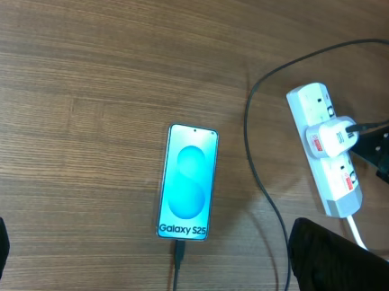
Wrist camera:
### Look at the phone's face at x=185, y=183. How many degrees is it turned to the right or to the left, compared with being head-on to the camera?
21° right

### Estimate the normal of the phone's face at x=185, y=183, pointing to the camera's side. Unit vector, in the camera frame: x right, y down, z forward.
x=0.39, y=-0.05, z=-0.92

